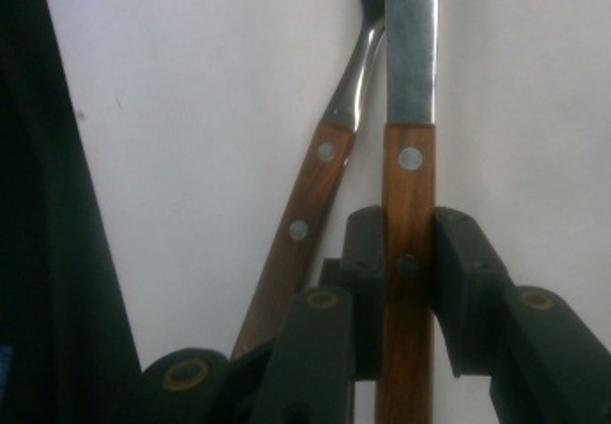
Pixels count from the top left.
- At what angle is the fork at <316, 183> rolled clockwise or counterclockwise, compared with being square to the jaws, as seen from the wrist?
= 21° clockwise
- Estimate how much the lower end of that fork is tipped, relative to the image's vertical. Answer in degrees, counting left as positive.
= 21
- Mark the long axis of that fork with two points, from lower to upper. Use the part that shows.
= <249, 361> and <385, 2>
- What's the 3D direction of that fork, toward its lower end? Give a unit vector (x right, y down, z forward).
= [-0.35, 0.94, -0.06]
